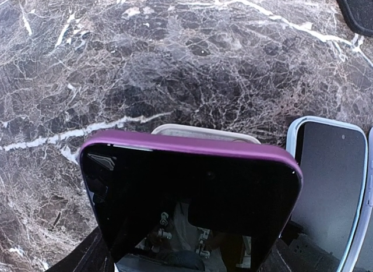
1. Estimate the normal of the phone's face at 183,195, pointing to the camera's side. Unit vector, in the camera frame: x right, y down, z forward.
[-0.09, 0.43, -0.90]
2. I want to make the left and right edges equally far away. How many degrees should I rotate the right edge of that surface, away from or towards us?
turn it 8 degrees away from us
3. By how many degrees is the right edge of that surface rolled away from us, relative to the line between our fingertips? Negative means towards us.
-6
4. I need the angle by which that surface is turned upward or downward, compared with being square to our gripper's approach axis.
1 degree up
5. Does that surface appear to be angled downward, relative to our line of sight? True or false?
true
